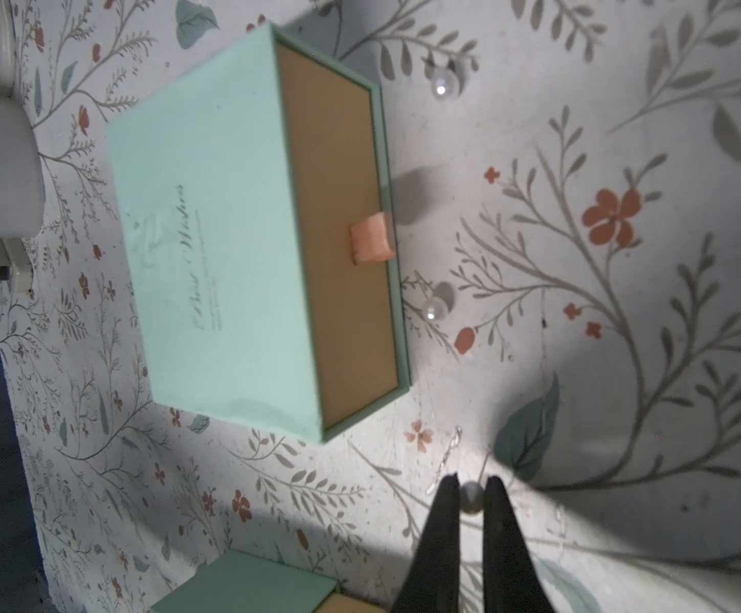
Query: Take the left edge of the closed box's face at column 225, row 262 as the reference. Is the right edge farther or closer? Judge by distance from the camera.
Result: closer
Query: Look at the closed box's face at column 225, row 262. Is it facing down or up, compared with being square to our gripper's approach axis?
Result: up
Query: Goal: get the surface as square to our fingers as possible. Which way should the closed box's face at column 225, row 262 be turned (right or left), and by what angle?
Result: turn it right by 28 degrees
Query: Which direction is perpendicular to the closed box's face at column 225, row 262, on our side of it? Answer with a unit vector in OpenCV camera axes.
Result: [-0.69, 0.14, -0.71]
